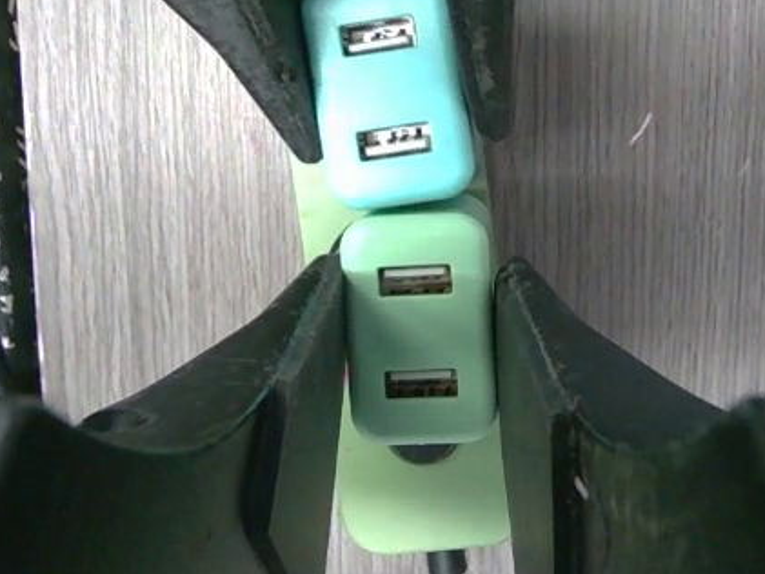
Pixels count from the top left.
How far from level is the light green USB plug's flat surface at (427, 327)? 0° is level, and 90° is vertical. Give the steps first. Normal (right, down, forward): [-0.12, 0.16, -0.98]
Up: [-0.14, 0.27, -0.95]
Result: 7 degrees
